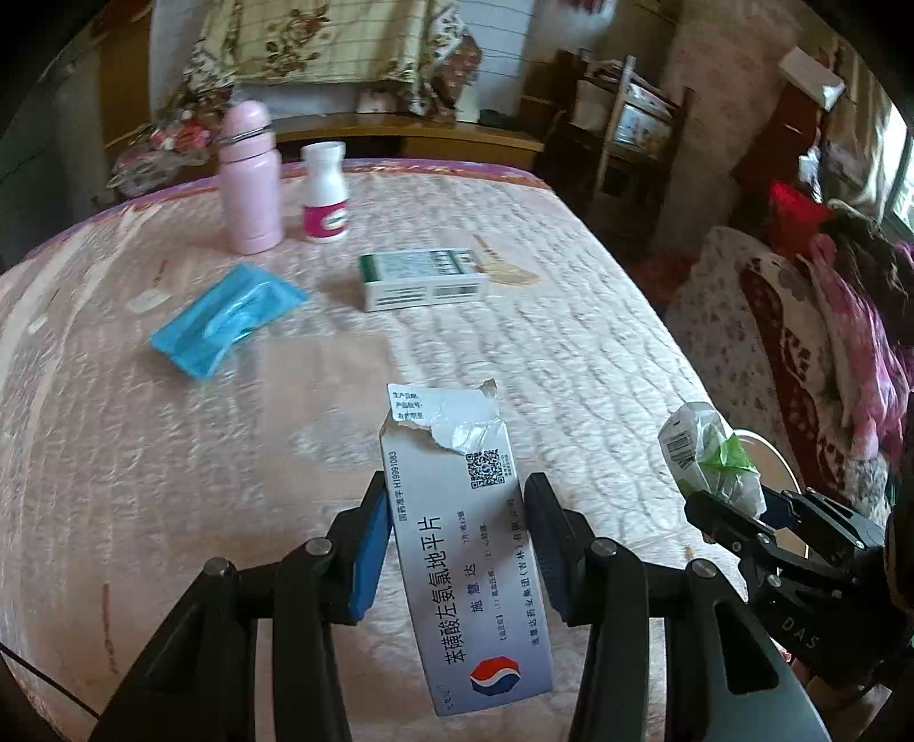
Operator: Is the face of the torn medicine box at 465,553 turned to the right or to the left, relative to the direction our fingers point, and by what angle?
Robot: 12° right.
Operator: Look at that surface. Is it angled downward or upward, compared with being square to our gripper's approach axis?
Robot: Up.
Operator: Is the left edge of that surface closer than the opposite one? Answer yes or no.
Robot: Yes.
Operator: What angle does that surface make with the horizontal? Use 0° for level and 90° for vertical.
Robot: 13°.
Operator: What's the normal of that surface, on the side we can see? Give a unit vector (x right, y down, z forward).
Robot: x=0.18, y=-0.46, z=-0.87
